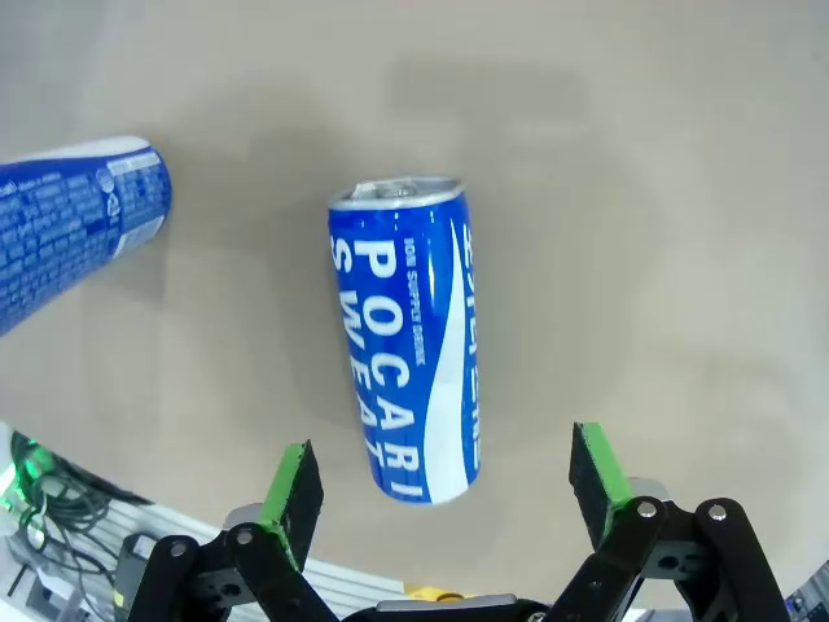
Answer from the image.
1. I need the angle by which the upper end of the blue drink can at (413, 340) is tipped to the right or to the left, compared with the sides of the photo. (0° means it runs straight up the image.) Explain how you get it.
Ends: upper (403, 177); lower (423, 503)
Result: To the left by 4°.
